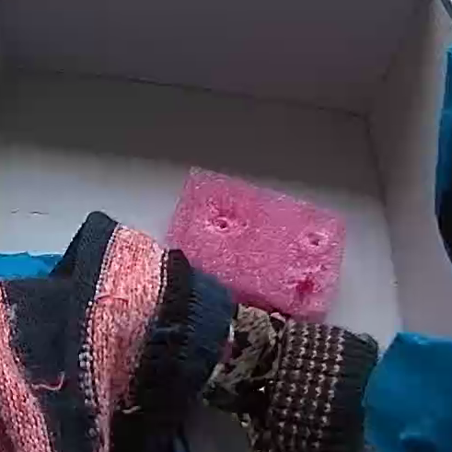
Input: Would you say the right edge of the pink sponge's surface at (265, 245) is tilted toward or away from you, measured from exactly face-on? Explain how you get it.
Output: Normal (right, down, forward): x=0.18, y=-0.51, z=-0.84
Result: Away.
